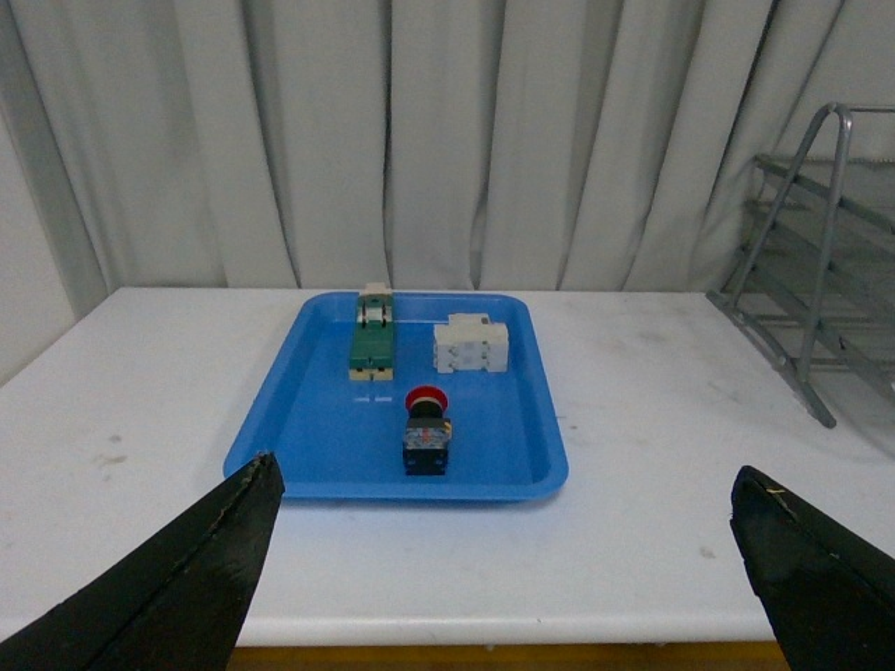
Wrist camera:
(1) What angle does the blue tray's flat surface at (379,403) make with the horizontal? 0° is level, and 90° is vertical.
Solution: 1 degree
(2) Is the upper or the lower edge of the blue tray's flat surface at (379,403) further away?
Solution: upper
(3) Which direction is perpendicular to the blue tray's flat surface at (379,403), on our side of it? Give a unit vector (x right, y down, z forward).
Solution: x=0.00, y=-0.86, z=-0.51
